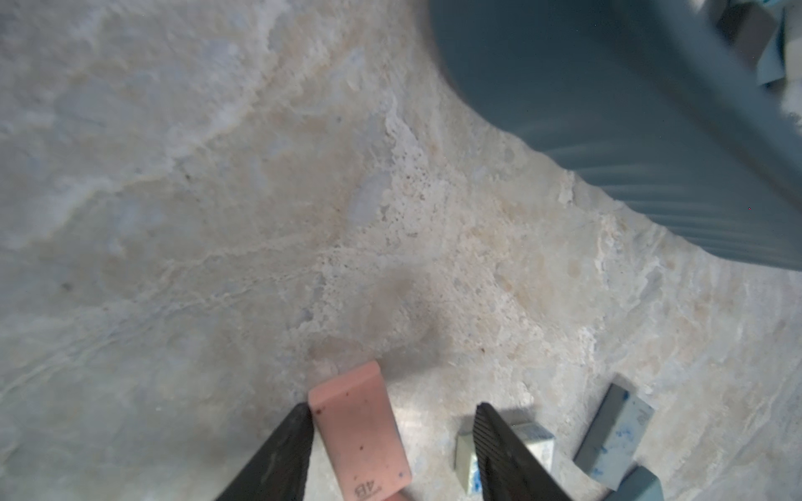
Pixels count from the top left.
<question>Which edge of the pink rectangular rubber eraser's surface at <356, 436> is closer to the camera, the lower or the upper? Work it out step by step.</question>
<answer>Normal (right, down, forward): [0.25, 0.10, -0.96]
Result: The upper edge</answer>
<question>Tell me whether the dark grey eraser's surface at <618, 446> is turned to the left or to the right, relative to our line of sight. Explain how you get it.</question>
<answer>Normal (right, down, forward): [0.31, 0.11, -0.94]
Result: To the right</answer>
